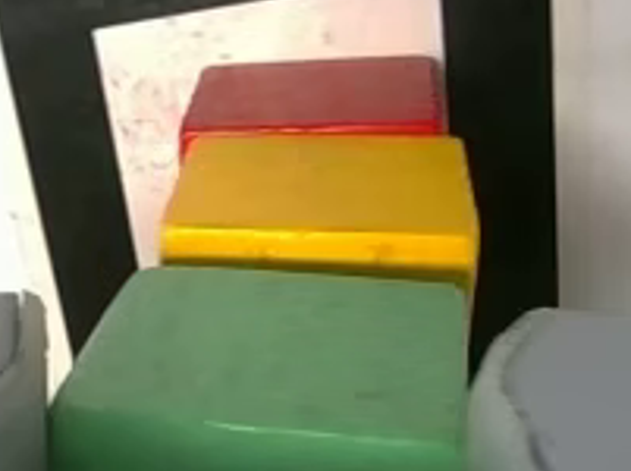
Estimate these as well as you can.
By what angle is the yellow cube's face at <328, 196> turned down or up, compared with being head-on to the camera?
69 degrees up
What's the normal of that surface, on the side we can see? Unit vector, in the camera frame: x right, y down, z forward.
[0.01, -0.93, -0.38]
